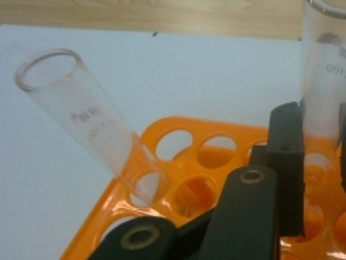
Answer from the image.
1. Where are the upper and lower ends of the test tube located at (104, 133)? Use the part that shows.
(32, 57) and (163, 195)
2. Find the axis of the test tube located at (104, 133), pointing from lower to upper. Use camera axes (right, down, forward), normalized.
(-0.33, -0.58, -0.74)
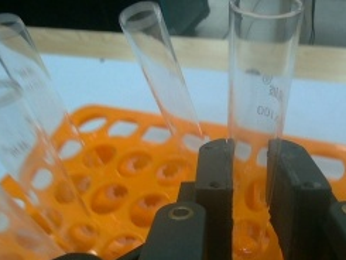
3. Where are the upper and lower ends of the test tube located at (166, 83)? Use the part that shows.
(133, 4) and (194, 151)
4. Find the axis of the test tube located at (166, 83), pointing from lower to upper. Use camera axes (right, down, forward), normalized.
(-0.30, -0.66, -0.69)
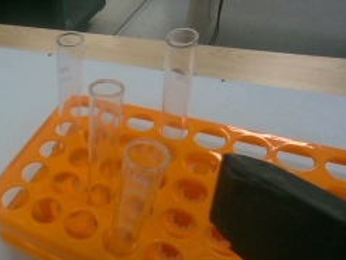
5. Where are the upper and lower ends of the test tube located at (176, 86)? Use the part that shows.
(182, 28) and (171, 139)
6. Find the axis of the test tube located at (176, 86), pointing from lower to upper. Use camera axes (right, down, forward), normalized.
(0.04, -0.63, -0.78)
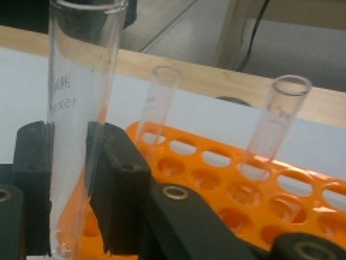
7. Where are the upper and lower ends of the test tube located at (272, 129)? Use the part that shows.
(298, 76) and (248, 178)
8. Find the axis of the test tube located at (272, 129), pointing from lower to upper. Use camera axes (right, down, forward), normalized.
(0.08, -0.69, -0.72)
